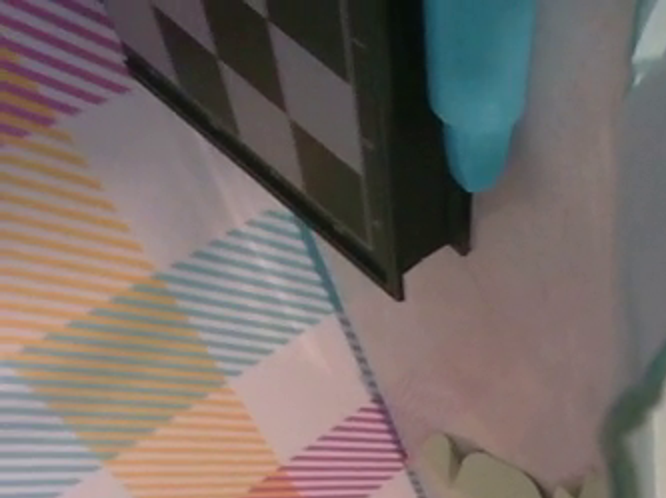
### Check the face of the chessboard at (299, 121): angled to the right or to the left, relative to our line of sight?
to the left

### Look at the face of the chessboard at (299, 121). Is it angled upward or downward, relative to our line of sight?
downward

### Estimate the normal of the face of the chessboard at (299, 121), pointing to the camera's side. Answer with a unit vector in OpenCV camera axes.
x=-0.77, y=0.52, z=-0.37

